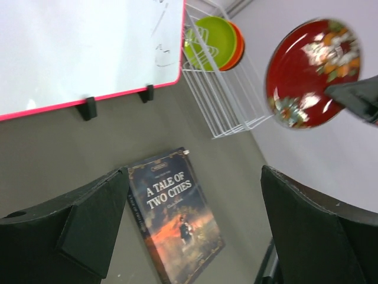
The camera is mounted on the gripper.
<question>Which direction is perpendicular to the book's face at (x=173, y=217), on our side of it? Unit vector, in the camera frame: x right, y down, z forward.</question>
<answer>(0.69, -0.37, -0.62)</answer>
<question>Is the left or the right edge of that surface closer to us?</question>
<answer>Left.</answer>
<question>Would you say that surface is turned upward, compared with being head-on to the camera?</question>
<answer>Yep.</answer>
